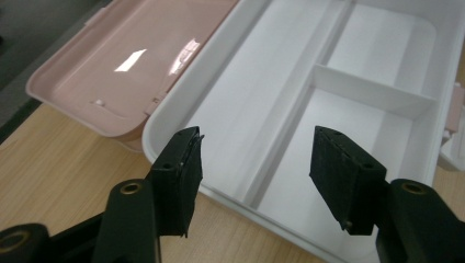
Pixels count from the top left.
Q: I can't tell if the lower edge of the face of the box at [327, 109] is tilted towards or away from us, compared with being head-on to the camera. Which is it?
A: Towards us.
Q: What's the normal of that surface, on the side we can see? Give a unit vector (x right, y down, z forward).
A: (-0.13, -0.44, -0.89)
